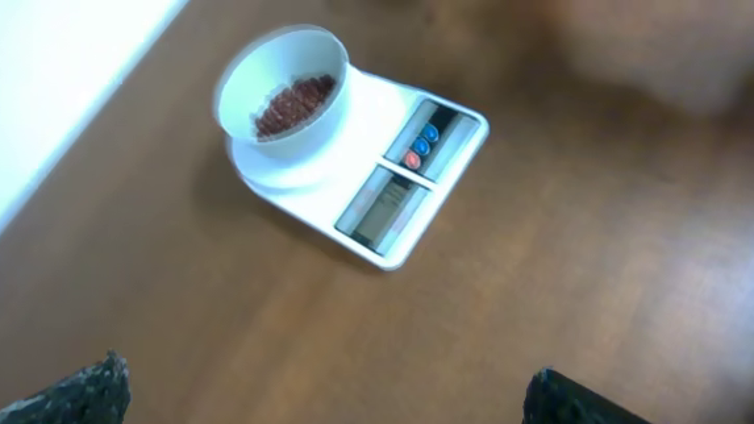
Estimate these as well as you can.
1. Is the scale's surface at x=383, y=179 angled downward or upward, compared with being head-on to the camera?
up
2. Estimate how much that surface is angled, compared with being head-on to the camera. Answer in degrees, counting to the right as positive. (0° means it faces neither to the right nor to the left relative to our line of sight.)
-11
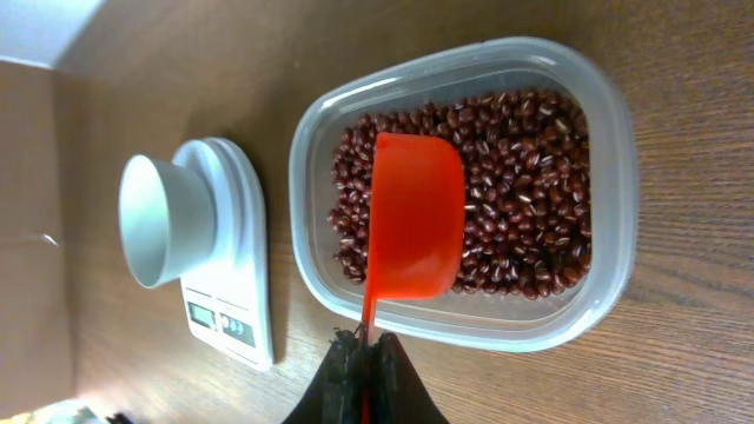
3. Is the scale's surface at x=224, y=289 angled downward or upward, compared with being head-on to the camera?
down
